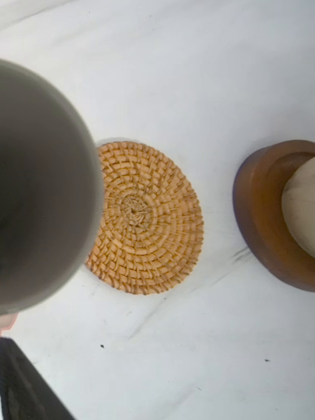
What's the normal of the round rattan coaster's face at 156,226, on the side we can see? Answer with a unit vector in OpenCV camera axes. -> [0.67, -0.17, -0.72]
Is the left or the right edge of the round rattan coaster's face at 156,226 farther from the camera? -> The right edge
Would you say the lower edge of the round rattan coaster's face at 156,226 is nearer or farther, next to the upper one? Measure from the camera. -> Nearer
